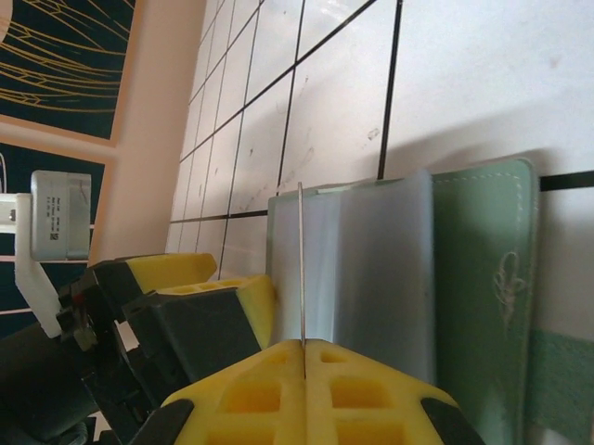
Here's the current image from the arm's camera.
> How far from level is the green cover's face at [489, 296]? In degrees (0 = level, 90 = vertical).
0°
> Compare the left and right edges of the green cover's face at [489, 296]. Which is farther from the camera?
the left edge
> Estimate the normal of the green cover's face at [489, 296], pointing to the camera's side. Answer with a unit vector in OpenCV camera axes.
x=-0.87, y=-0.15, z=-0.47
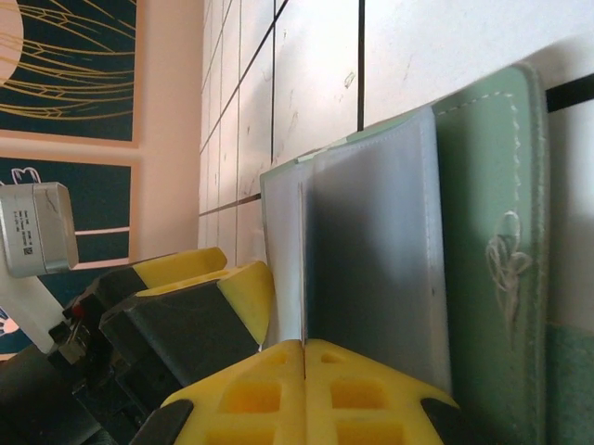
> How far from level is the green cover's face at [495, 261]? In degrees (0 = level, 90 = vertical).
1°
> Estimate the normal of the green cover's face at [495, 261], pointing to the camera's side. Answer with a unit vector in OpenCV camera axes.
x=-0.94, y=0.00, z=-0.35
